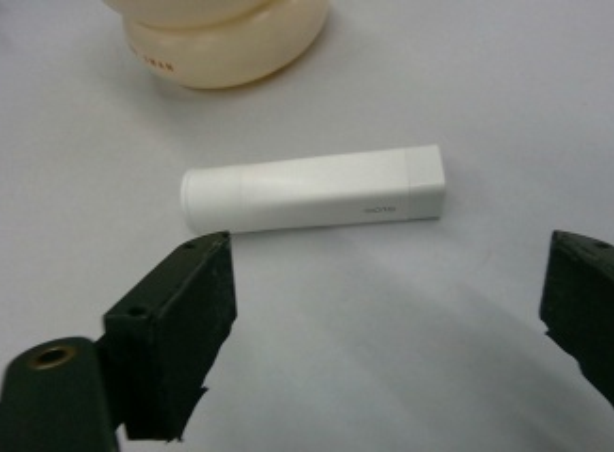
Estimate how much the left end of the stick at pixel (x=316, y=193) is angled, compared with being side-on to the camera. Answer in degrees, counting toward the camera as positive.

-8

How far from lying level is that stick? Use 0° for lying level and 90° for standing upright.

3 degrees

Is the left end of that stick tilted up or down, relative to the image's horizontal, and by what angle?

6 degrees down

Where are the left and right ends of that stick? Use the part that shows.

(x=180, y=207) and (x=445, y=180)

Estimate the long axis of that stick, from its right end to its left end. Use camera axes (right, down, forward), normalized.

(-0.98, 0.10, 0.15)

